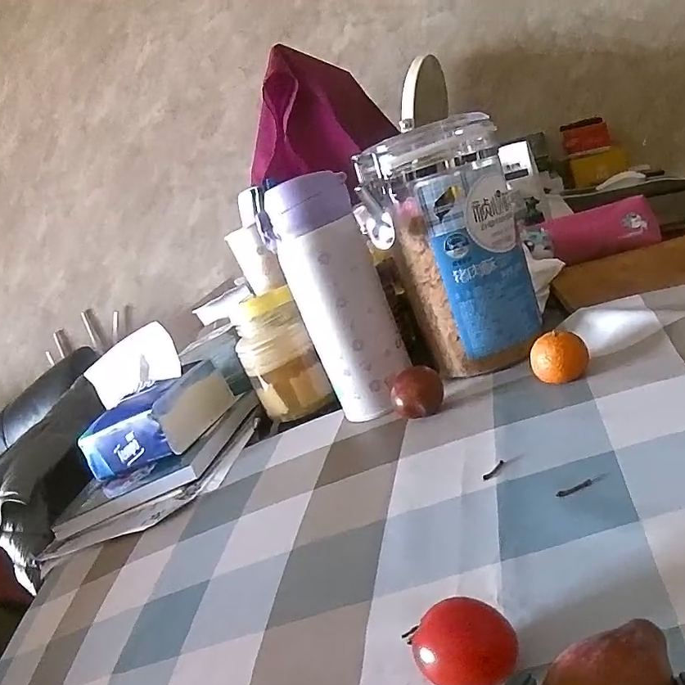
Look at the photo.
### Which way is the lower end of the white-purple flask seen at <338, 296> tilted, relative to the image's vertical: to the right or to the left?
Right.

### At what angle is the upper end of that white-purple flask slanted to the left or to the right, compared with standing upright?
1 deg right.

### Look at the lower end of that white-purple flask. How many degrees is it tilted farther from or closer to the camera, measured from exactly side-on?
7 deg farther.

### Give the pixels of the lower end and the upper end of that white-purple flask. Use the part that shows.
<386, 415> and <296, 177>

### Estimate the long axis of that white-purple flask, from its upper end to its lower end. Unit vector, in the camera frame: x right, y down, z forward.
x=0.39, y=0.90, z=0.18

